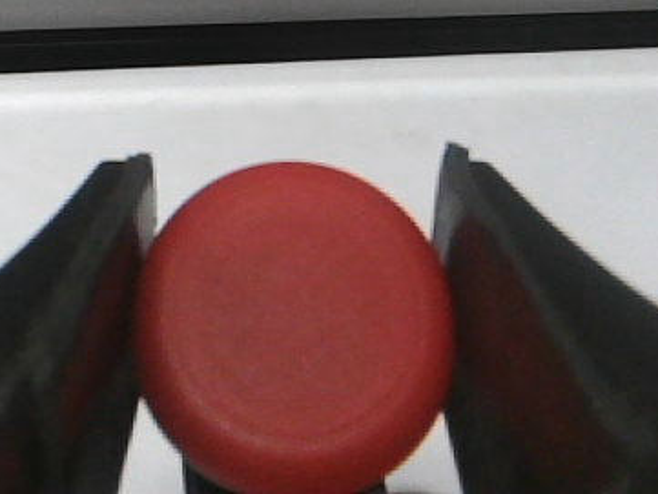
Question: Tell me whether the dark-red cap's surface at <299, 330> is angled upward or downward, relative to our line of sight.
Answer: up

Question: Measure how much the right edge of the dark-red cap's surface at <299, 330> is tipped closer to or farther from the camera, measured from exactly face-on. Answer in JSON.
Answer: {"direction": "farther", "degrees": 3}

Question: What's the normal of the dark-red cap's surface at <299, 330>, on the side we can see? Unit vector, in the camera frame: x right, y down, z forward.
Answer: [0.08, -0.40, -0.91]

